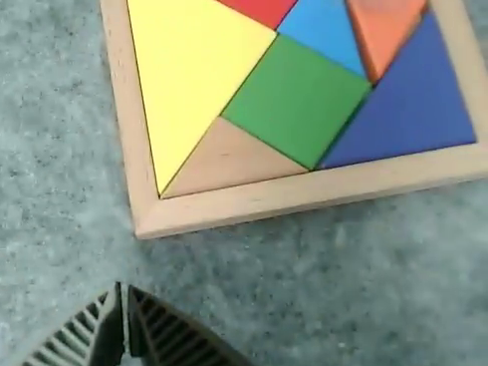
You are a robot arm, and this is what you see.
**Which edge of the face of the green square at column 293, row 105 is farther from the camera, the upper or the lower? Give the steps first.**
Normal (right, down, forward): x=0.07, y=-0.31, z=-0.95
Result: the upper edge

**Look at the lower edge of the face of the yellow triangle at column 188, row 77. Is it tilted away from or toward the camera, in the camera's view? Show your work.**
Normal (right, down, forward): x=0.04, y=-0.32, z=-0.95
Result: toward the camera

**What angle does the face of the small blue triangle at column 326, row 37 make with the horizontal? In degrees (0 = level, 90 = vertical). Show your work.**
Normal (right, down, forward): x=0.09, y=-0.33, z=-0.94
Up: x=0.05, y=-0.32, z=-0.95
Result: 3 degrees

